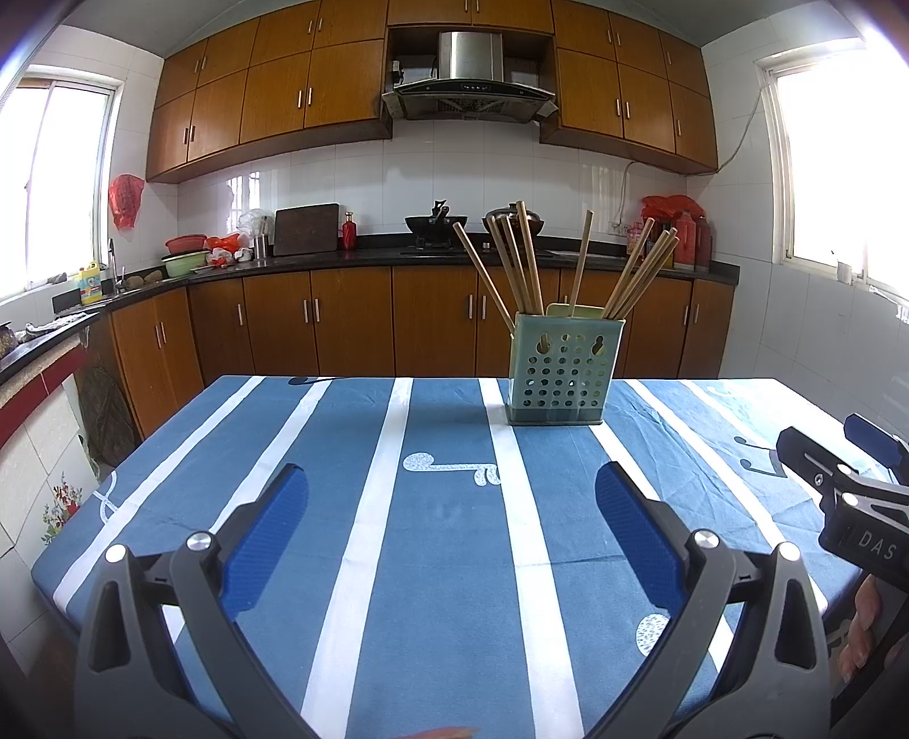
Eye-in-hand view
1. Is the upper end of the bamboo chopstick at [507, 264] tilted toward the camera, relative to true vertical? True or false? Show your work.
Ends: upper [490, 217]; lower [523, 313]
Axis, lower to upper (right, down, forward): (-0.36, -0.66, -0.66)
Up: (0.02, -0.93, -0.37)
Result: true
